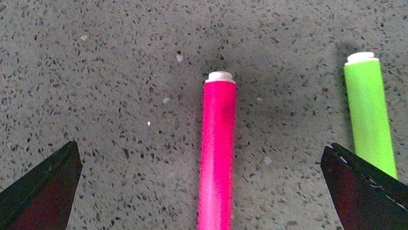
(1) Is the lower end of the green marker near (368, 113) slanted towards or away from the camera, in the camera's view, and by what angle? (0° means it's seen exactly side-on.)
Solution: towards the camera by 1°
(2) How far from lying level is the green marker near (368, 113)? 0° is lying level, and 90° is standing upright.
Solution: 1°
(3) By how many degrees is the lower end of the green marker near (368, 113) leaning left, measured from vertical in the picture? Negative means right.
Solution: -11
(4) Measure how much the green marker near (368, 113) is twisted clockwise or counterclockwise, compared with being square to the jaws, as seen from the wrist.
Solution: counterclockwise by 7°
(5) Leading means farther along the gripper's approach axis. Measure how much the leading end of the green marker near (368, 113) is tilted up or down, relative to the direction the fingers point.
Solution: up by 50°
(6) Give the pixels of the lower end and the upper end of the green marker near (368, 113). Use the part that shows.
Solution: (380, 178) and (357, 52)
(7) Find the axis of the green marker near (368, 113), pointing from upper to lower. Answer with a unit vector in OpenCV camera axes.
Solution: [0.08, 0.99, -0.06]
